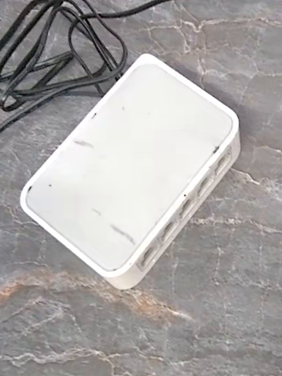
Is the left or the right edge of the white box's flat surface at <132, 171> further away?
left
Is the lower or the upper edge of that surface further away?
upper
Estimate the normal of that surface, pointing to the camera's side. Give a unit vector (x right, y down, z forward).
(-0.24, -0.45, -0.86)
